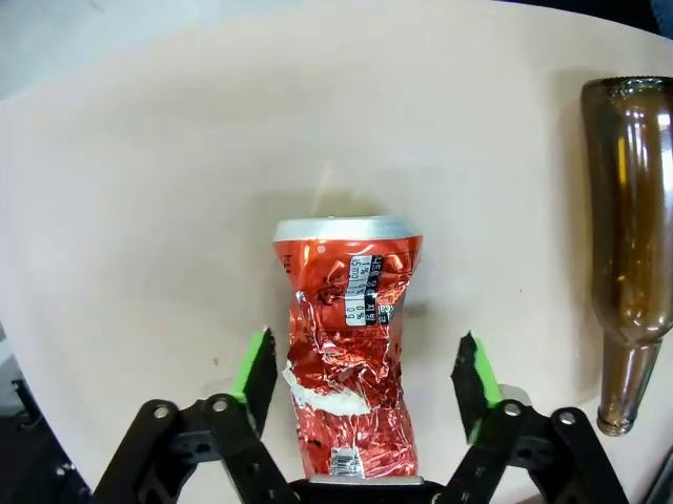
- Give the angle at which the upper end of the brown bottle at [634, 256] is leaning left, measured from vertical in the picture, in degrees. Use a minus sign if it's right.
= 1
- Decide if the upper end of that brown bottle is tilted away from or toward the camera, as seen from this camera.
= Toward.
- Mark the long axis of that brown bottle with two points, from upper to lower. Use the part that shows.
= [611, 78] and [615, 435]
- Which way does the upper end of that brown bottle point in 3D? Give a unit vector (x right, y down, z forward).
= (-0.30, -0.91, -0.27)
